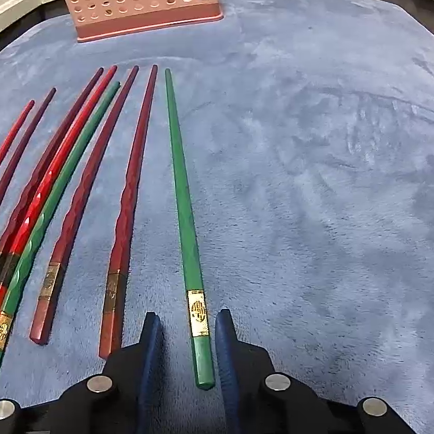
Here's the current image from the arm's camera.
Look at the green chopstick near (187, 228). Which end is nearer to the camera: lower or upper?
lower
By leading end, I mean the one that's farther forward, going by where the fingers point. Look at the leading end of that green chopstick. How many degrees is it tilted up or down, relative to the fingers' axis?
41° up
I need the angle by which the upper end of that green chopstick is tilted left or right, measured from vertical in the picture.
7° left
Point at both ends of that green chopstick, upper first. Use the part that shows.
(167, 68) and (207, 389)
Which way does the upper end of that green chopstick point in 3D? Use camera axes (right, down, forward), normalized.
[-0.15, -0.78, 0.61]
